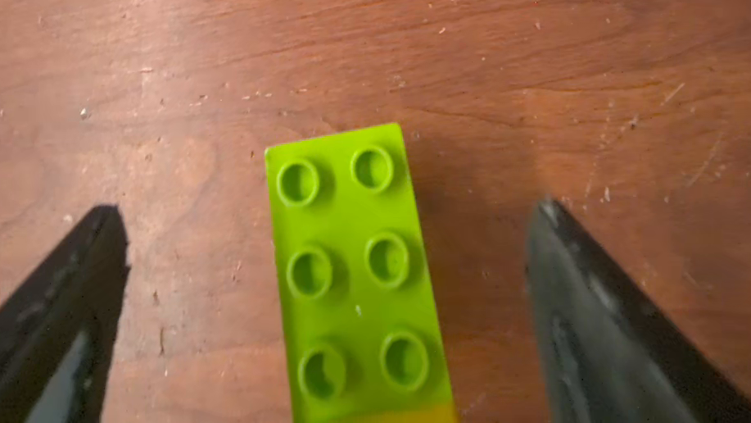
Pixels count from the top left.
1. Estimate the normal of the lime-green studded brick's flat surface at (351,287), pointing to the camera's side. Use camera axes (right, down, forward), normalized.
[-0.07, -0.03, -1.00]
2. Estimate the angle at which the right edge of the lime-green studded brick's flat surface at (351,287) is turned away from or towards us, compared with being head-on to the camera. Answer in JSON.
{"direction": "towards", "degrees": 6}
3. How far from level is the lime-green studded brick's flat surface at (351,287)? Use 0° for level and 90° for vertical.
7°
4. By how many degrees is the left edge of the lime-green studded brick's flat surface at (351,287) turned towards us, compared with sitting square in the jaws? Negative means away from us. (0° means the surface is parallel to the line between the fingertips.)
-8
